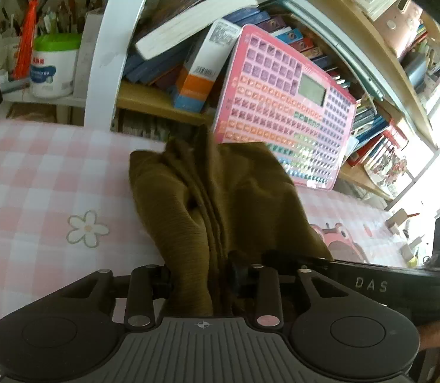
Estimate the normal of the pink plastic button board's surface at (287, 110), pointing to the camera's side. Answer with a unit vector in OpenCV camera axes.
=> [0.44, 0.38, -0.81]
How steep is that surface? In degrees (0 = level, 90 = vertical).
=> 64 degrees.
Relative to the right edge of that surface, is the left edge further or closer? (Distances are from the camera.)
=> Closer.
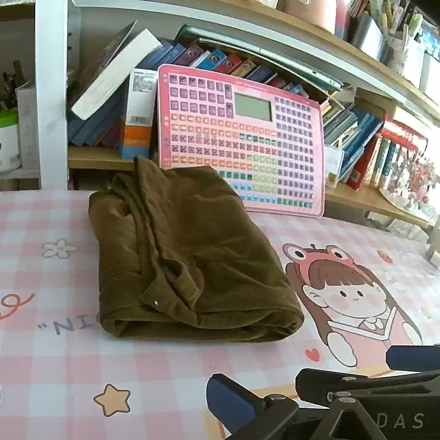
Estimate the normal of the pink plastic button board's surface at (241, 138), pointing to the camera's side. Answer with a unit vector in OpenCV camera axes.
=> [0.46, 0.07, -0.89]
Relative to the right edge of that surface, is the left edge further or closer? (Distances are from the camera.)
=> Closer.
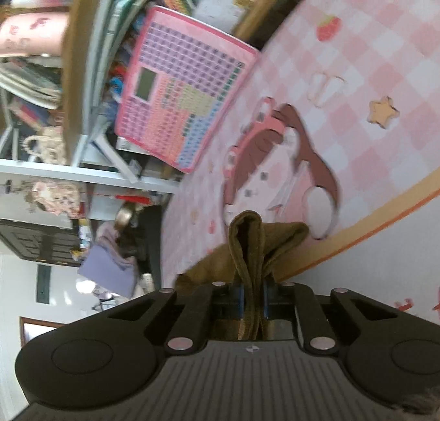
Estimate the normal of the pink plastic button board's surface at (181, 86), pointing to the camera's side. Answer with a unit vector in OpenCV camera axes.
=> [-0.30, 0.71, -0.64]
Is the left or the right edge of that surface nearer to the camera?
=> Right.
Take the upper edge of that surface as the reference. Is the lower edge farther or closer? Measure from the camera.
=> Farther.
